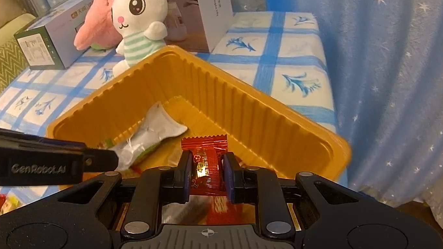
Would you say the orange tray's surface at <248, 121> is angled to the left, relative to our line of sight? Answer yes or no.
yes
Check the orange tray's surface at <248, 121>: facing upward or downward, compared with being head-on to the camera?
down
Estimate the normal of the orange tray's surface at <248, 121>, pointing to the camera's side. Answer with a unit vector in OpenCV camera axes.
x=-0.75, y=0.42, z=-0.51
